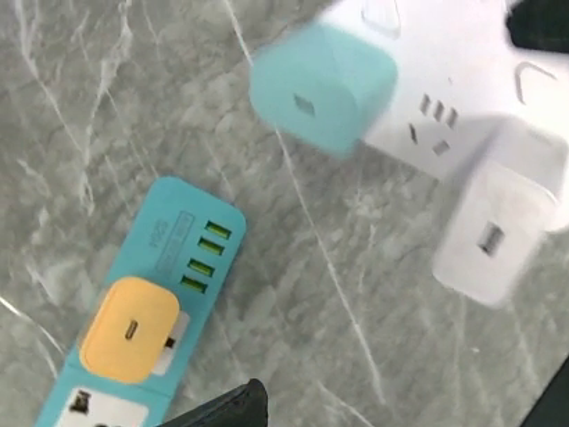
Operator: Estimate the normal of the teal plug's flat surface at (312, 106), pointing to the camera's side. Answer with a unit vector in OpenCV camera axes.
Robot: [-0.50, 0.45, -0.74]
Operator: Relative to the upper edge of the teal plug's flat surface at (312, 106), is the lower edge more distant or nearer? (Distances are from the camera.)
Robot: More distant
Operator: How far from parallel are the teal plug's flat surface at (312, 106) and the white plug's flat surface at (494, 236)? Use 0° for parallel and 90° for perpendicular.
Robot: 12 degrees
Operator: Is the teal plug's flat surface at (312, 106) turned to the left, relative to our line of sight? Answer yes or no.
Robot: Yes
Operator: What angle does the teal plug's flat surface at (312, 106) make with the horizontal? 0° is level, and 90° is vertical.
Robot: 62 degrees
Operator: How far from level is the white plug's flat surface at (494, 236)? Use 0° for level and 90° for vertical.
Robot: 53 degrees
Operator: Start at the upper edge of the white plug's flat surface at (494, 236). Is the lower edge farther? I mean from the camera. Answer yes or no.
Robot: Yes
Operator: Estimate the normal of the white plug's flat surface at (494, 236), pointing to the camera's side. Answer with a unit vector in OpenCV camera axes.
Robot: [-0.49, 0.26, -0.83]
